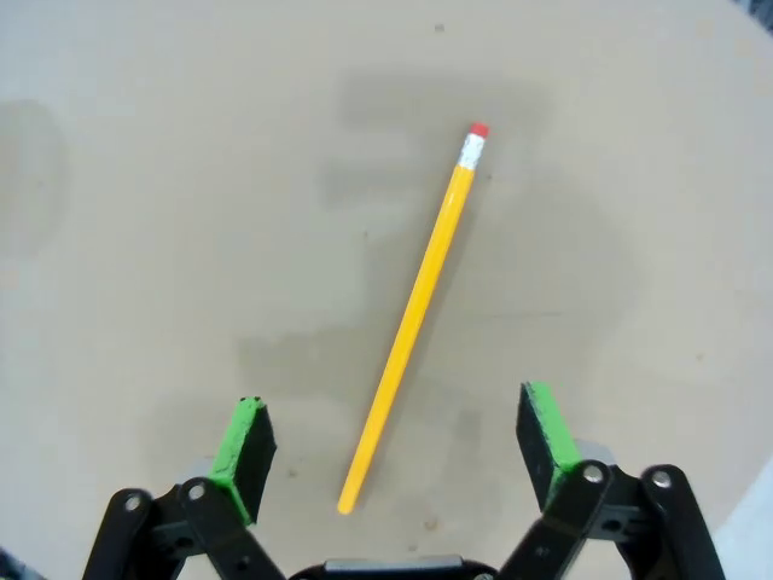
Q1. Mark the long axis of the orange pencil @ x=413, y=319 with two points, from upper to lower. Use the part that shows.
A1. x=481, y=123 and x=341, y=513

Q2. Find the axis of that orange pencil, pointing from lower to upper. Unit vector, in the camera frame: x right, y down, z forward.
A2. [0.30, -0.92, -0.27]

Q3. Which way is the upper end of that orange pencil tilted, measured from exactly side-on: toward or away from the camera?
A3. Toward

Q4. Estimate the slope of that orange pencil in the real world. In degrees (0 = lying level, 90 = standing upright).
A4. 0°

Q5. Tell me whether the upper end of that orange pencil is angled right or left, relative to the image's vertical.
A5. Right

